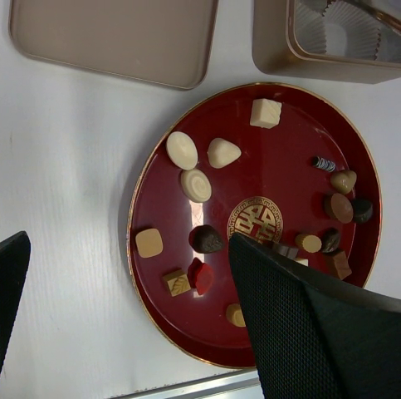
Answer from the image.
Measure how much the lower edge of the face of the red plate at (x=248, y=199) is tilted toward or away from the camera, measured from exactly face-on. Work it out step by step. Normal (right, down, forward): [0.43, 0.10, -0.90]
Result: 7 degrees away from the camera
